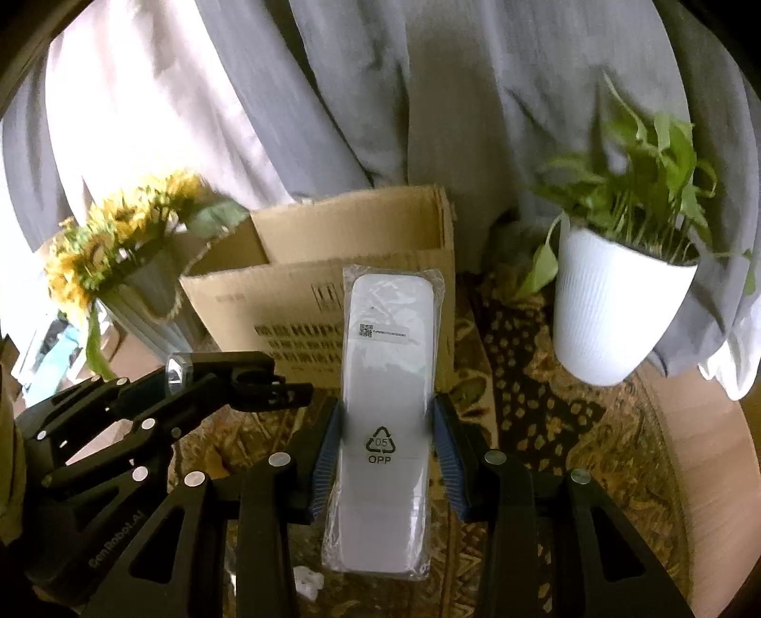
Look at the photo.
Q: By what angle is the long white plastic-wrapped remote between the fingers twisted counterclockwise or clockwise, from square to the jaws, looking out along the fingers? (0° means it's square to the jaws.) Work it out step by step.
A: Ends: upper [392, 274]; lower [378, 573]
Axis, lower to upper (right, down, forward): (0.05, -0.91, 0.42)
Fingers: (0.01, -0.20, 0.98)
Result: 3 degrees CW
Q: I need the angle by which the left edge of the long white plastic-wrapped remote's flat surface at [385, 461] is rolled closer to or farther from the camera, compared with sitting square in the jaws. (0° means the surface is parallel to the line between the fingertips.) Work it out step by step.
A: Normal (right, down, forward): (-0.10, -0.43, -0.90)
Line between the fingertips: (1.00, 0.00, -0.01)
Result: 5 degrees farther
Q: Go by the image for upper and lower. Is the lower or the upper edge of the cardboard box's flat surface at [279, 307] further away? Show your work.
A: Normal (right, down, forward): (-0.14, 0.66, -0.74)
Result: lower
